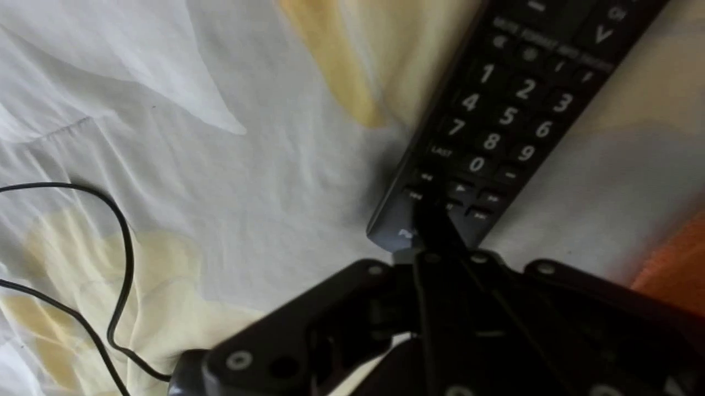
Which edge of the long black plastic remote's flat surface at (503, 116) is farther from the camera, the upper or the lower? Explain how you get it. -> Normal (right, down, forward): (-0.14, 0.54, -0.83)
Result: lower
